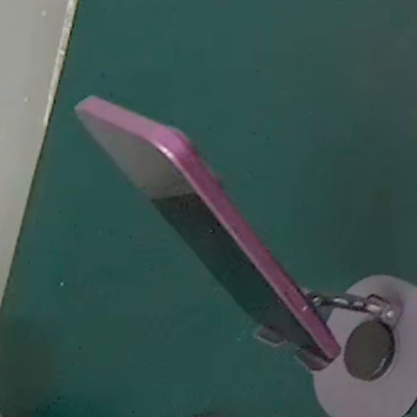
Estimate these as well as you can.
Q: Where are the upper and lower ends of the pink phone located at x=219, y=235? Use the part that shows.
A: x=98, y=89 and x=328, y=366
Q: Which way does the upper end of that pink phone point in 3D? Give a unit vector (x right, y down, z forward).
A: x=-0.53, y=-0.69, z=-0.49
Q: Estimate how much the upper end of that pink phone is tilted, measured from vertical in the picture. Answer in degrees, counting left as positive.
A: 40
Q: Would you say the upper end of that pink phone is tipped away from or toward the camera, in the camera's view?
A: Toward the camera.
